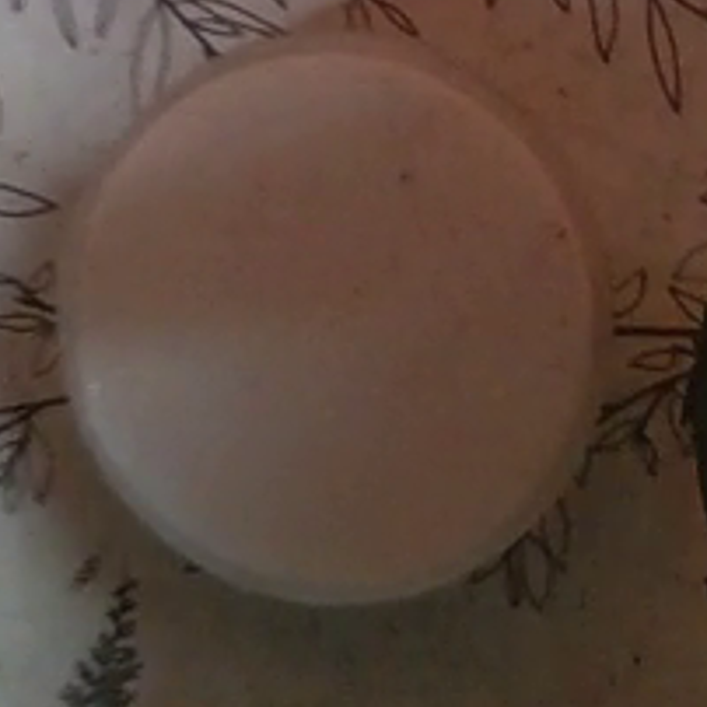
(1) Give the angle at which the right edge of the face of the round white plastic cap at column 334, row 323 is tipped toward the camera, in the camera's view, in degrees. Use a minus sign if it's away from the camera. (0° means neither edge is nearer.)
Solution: 4
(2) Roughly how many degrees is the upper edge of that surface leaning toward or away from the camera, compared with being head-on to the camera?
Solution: toward the camera by 7 degrees
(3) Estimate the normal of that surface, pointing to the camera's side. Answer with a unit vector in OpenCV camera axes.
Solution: [-0.06, 0.13, -0.99]
